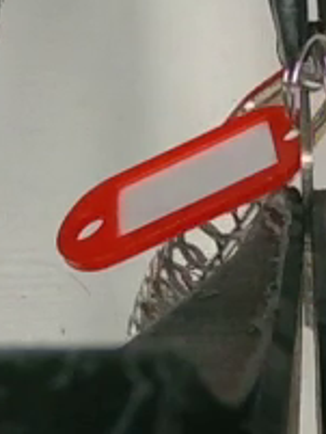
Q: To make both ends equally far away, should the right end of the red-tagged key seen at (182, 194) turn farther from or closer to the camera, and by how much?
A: Turn it farther from the camera by 12°
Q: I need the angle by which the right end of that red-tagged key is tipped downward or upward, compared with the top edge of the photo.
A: Up by 24°
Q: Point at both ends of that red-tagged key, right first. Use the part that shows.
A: (300, 141) and (58, 250)
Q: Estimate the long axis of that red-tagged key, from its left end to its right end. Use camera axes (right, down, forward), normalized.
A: (0.89, -0.39, -0.24)
